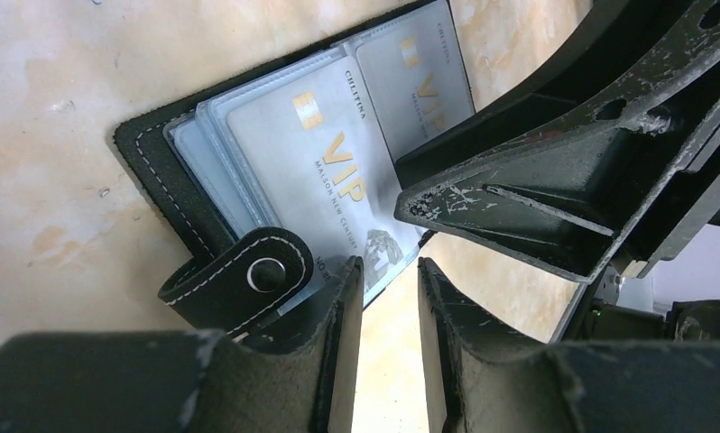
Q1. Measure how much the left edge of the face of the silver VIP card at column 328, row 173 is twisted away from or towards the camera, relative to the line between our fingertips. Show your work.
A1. Normal (right, down, forward): x=0.65, y=0.10, z=-0.76
Line between the fingertips: x=1.00, y=0.00, z=-0.07
Result: Towards the camera by 45°

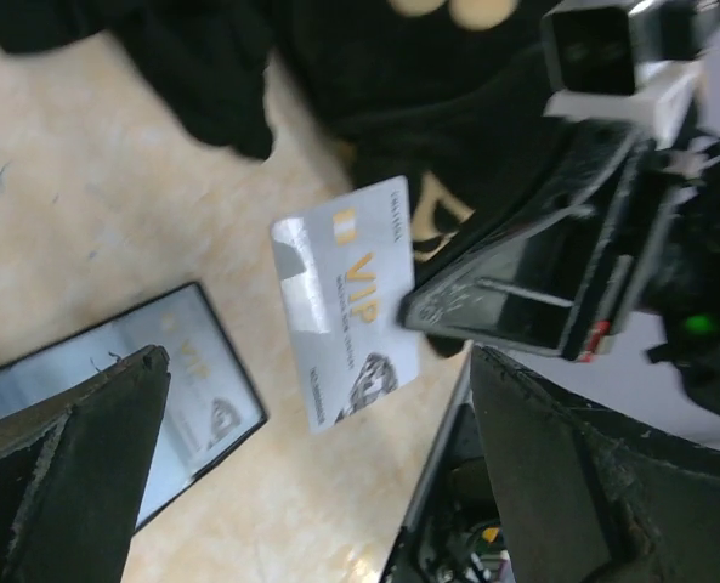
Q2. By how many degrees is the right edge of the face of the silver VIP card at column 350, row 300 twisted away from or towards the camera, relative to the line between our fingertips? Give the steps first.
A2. Normal (right, down, forward): x=0.60, y=0.29, z=-0.75
Line between the fingertips: x=1.00, y=0.00, z=0.08
Result: Away from the camera by 32°

